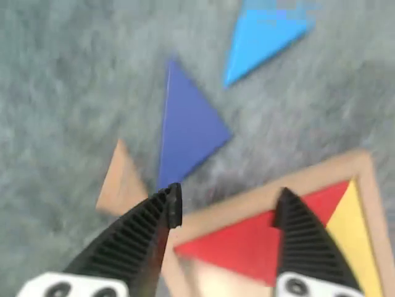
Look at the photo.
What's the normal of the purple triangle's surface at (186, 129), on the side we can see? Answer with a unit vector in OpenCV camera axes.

[0.01, 0.21, -0.98]

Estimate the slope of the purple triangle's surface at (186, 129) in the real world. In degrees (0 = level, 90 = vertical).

2 degrees

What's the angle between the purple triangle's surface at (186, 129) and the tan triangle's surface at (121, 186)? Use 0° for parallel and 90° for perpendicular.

3 degrees

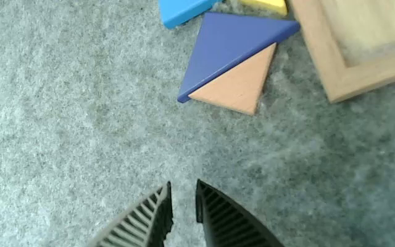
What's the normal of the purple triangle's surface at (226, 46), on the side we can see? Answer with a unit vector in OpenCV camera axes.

[-0.43, -0.17, -0.89]

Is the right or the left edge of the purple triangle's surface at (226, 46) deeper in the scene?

The left edge

